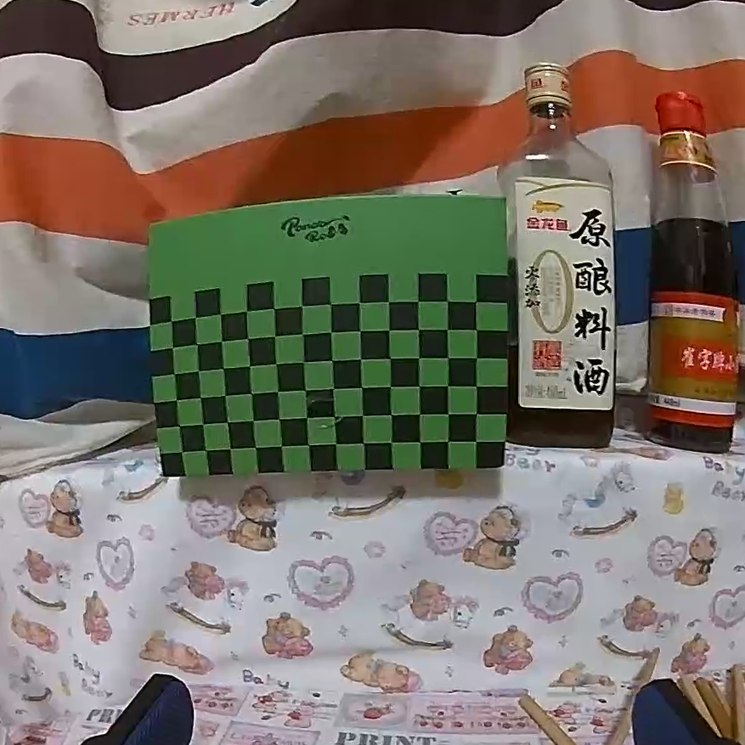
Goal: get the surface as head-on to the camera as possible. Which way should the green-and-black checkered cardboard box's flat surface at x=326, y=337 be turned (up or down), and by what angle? 0°
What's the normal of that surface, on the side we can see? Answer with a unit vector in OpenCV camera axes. [-0.06, 0.07, -1.00]
